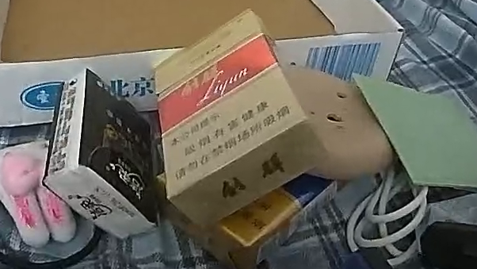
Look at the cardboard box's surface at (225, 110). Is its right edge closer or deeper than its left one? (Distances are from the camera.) Closer.
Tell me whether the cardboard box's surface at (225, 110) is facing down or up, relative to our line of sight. Up.
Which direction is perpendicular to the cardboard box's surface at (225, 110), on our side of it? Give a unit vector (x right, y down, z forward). [-0.46, -0.60, -0.65]
